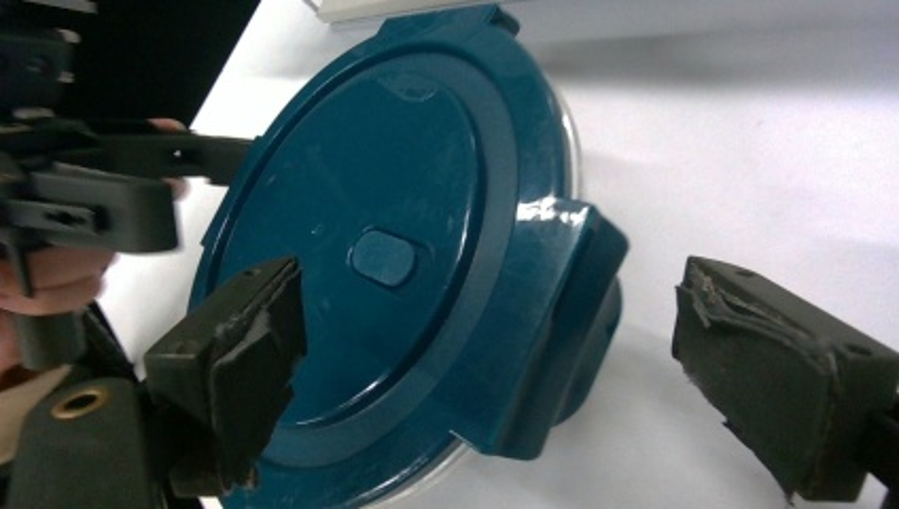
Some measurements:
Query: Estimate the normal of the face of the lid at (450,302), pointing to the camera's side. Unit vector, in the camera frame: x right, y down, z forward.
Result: (-0.57, -0.31, -0.76)
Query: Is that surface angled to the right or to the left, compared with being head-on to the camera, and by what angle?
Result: to the left by 35 degrees
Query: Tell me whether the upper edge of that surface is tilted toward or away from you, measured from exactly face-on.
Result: away from me
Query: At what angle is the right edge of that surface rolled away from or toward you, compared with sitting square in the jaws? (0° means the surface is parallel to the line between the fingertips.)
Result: toward me by 35 degrees
